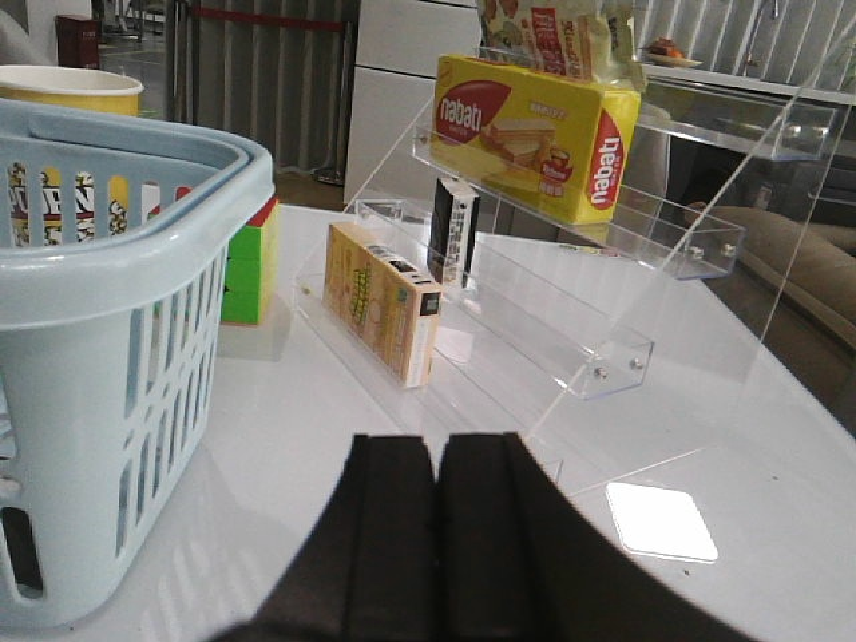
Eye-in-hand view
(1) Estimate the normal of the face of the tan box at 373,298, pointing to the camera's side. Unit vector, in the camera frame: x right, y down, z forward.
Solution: (-0.84, 0.11, -0.54)
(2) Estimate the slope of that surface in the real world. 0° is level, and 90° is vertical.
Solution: 89 degrees
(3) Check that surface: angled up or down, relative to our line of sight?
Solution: Down
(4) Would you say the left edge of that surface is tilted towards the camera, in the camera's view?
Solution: Nope
